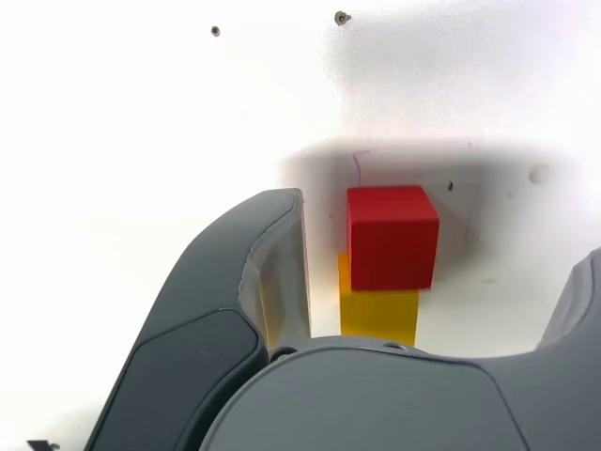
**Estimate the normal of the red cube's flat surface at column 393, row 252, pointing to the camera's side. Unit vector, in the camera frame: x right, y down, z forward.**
[-0.05, 0.43, -0.90]

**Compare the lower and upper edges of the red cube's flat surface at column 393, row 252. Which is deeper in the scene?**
lower

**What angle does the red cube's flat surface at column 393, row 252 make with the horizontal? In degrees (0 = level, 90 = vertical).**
2 degrees

